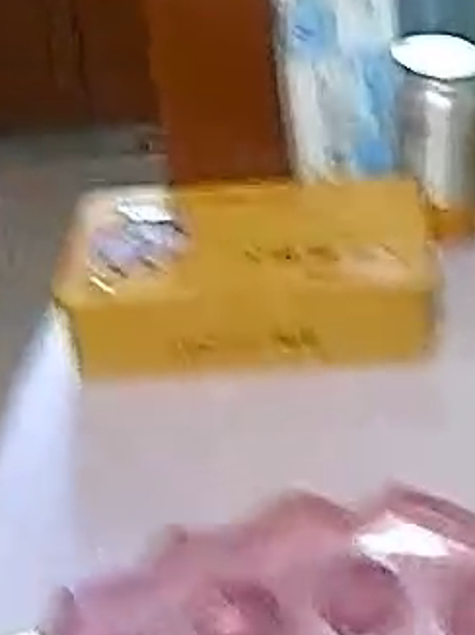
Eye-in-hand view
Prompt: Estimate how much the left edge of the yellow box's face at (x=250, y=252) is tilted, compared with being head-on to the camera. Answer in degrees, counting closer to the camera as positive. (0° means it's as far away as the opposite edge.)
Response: -8

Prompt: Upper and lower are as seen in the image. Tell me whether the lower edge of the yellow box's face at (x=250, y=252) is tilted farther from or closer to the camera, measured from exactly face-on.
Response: Closer

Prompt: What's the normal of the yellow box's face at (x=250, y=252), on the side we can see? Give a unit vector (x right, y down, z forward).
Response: x=-0.09, y=-0.79, z=-0.61

